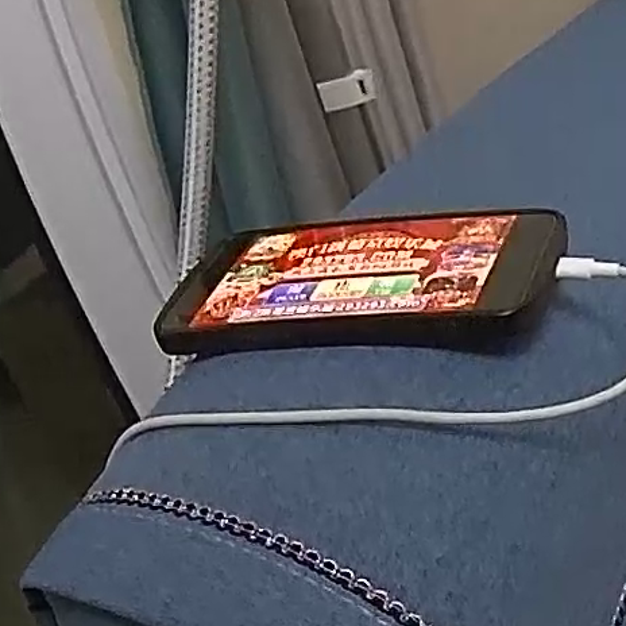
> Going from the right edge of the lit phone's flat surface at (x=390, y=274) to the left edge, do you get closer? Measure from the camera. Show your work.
Normal (right, down, forward): x=-0.28, y=-0.82, z=-0.50
Result: no
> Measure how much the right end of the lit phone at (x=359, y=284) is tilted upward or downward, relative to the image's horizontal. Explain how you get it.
Ends: right (x=568, y=266); left (x=153, y=312)
Result: up by 6 degrees
